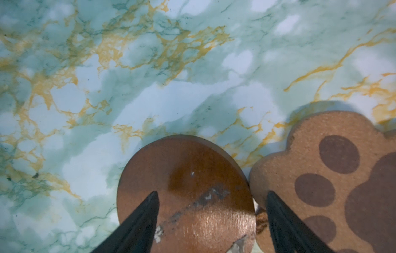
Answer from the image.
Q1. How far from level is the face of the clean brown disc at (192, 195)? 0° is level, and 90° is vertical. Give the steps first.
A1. Normal (right, down, forward): x=-0.24, y=0.16, z=-0.96
Up: x=-0.25, y=0.14, z=-0.96
Result: 1 degree

